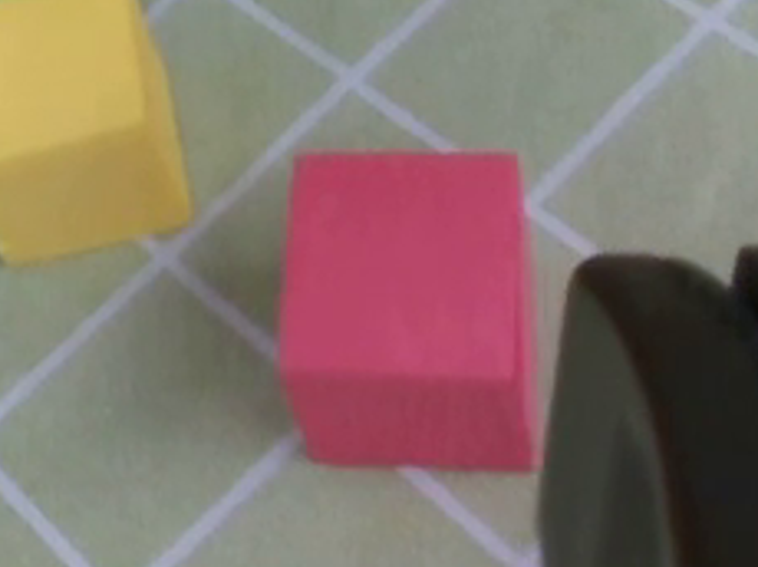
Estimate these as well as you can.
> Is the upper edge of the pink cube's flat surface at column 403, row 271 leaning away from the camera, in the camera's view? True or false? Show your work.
Normal (right, down, forward): (-0.12, -0.42, -0.90)
Result: True
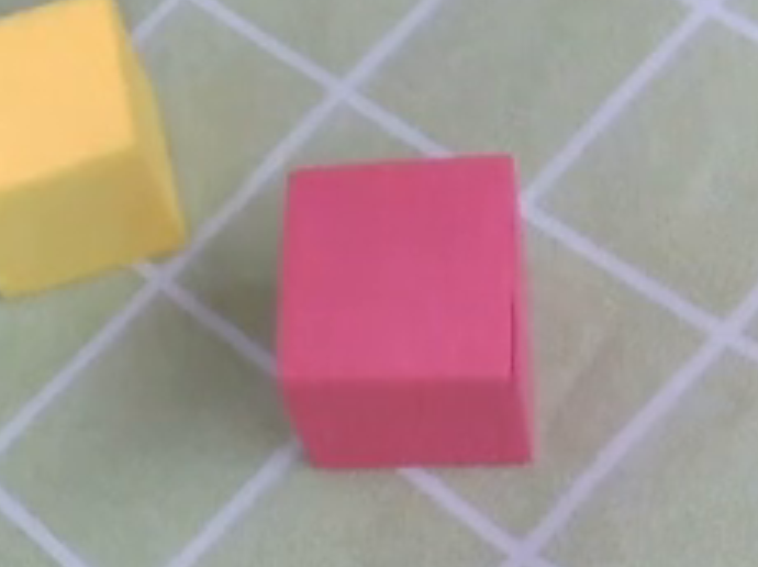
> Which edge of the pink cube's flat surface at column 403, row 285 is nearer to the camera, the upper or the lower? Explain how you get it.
Normal (right, down, forward): (-0.14, -0.42, -0.90)
Result: The lower edge
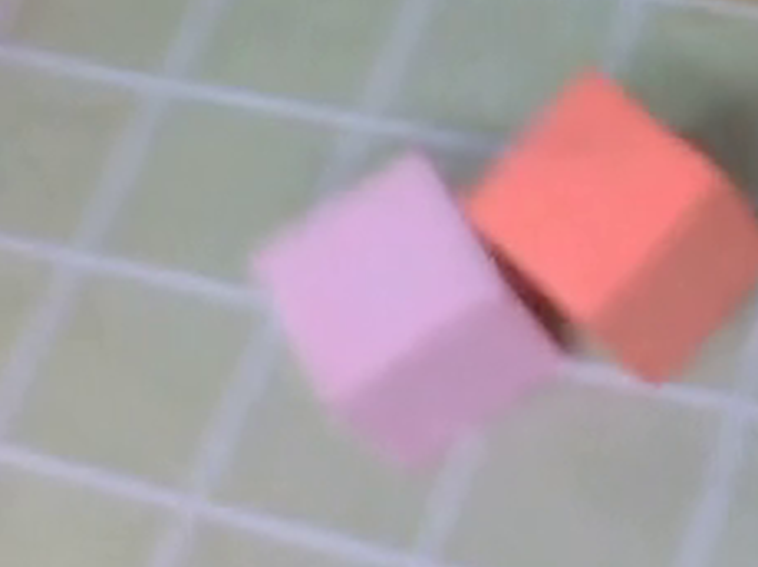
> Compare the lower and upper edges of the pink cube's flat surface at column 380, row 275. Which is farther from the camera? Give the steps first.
Normal (right, down, forward): (-0.33, -0.39, -0.86)
Result: The upper edge
